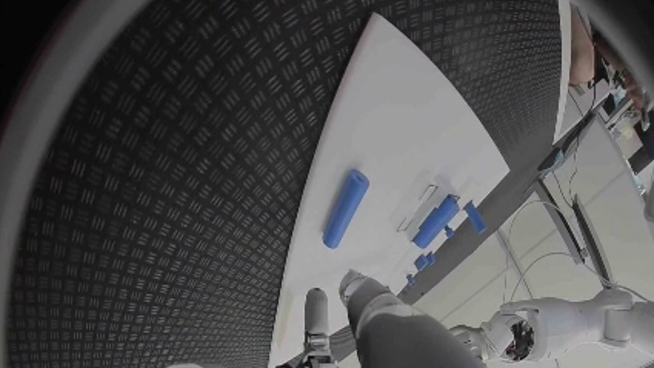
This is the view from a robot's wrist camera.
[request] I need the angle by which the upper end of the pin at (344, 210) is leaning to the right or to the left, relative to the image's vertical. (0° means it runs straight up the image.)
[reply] 25 deg right.
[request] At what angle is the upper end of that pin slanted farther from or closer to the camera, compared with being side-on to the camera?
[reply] 31 deg closer.
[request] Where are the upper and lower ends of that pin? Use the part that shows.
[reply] (362, 174) and (328, 246)
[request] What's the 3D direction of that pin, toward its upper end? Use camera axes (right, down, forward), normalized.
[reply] [0.38, -0.81, -0.45]
